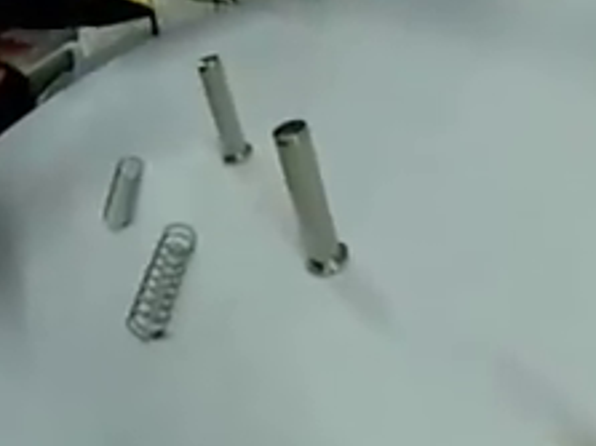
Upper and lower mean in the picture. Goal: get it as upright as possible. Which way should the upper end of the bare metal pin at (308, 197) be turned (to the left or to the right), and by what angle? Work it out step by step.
Ends: upper (287, 121); lower (332, 273)
Axis, lower to upper (right, down, forward): (-0.28, -0.79, -0.55)
Up: (-0.27, -0.78, -0.56)
Result: 0°
